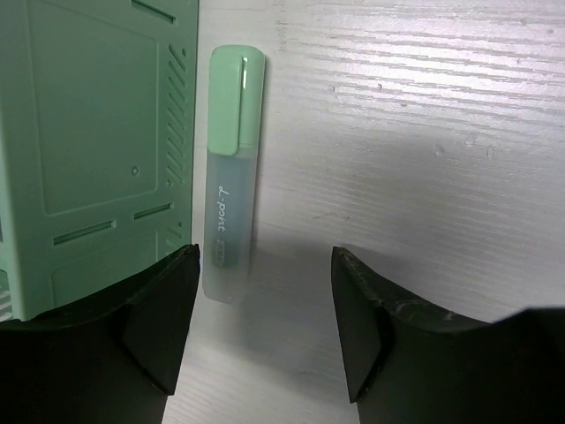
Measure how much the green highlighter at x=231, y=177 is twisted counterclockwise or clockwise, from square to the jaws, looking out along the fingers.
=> 8° CW
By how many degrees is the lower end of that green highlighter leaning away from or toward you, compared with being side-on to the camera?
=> 13° away
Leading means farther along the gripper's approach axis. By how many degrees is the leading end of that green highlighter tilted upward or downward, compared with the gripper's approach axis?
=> 56° up
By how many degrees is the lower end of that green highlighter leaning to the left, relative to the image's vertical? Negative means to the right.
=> 5
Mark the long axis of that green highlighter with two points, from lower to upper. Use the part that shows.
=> x=220, y=302 and x=242, y=45
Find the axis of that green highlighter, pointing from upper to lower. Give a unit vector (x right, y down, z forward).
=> x=-0.12, y=0.95, z=0.27
